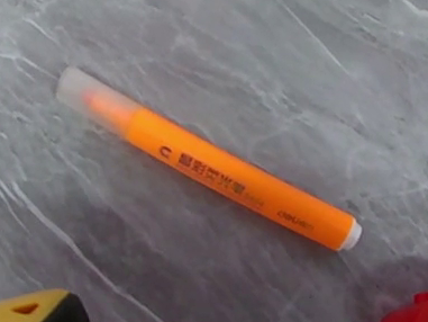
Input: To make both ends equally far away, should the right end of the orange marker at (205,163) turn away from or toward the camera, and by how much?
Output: turn it away from the camera by 4°
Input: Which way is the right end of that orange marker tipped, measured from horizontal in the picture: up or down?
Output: down
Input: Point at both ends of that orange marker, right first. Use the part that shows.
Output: (358,241) and (59,78)
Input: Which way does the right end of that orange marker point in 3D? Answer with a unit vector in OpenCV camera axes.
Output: [0.88, 0.47, -0.05]
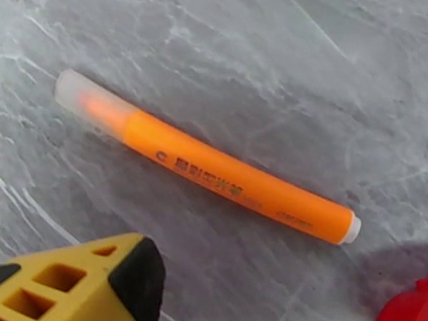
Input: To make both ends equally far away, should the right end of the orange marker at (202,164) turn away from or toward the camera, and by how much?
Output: turn it away from the camera by 3°
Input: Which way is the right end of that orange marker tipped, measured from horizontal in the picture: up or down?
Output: down
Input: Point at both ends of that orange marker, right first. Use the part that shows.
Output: (357,234) and (58,79)
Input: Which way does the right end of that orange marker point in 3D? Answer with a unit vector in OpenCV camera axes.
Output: [0.90, 0.44, -0.03]
